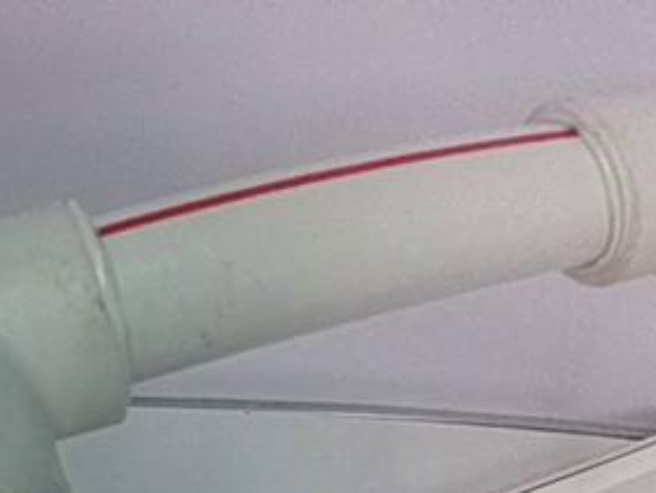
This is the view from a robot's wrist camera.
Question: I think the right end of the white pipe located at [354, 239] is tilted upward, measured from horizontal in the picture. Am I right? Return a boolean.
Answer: true

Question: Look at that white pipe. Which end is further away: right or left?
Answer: the right end

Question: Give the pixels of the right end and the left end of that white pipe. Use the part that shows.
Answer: [603, 185] and [110, 308]

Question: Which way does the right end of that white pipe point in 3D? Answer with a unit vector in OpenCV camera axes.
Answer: x=0.89, y=-0.25, z=0.38

